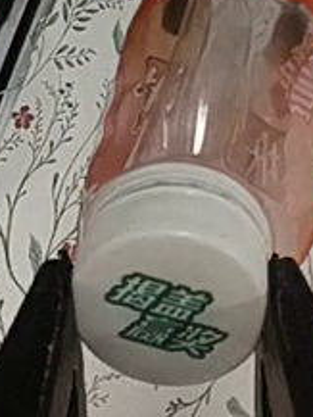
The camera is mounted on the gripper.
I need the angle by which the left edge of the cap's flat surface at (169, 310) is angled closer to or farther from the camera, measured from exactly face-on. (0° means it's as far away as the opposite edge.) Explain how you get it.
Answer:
Normal (right, down, forward): [-0.10, 0.52, -0.84]
Result: 6° farther
